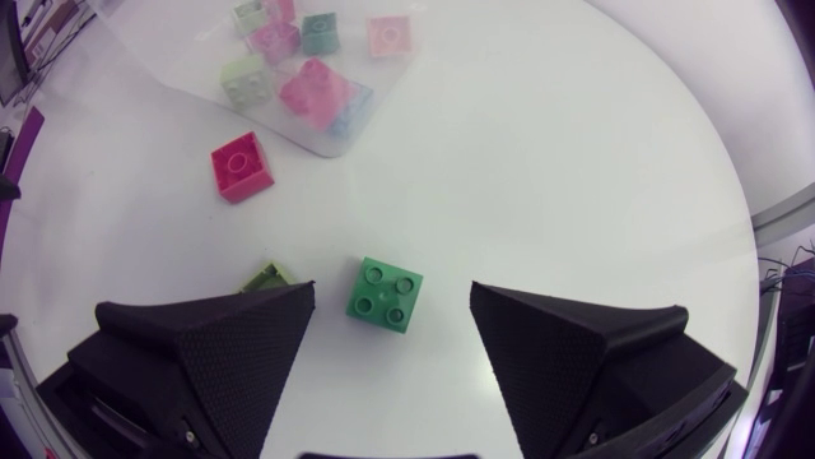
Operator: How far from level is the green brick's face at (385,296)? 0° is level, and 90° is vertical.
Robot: 5°
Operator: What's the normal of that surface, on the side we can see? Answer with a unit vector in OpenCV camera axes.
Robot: [0.04, -0.20, -0.98]
